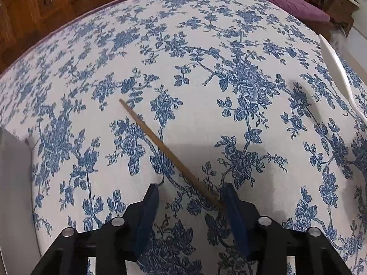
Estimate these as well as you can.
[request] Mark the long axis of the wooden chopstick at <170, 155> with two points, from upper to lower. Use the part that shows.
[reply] <119, 99> and <222, 209>
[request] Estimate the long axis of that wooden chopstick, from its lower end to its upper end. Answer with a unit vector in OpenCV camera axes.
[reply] [-0.66, -0.64, 0.40]
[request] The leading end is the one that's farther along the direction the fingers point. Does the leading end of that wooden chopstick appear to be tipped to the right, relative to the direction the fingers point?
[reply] no
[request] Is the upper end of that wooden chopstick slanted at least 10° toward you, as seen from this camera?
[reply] no
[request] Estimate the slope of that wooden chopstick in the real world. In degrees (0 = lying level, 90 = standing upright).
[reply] 0°
